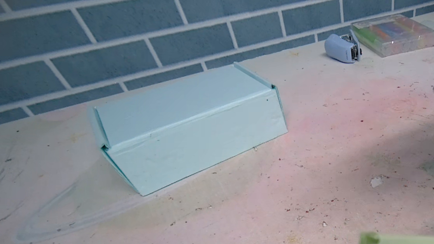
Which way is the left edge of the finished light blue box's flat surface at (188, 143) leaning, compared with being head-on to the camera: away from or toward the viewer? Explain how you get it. Normal (right, down, forward): x=0.25, y=0.20, z=-0.95
Result: toward the viewer
